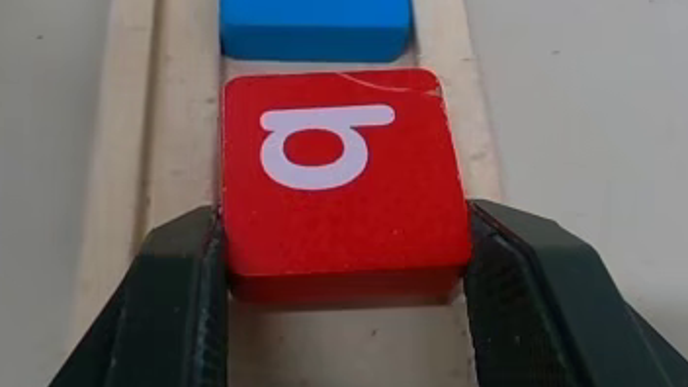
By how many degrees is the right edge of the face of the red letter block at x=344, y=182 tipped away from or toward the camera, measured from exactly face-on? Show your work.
Normal (right, down, forward): (0.04, -0.55, -0.83)
Result: Away by 2°
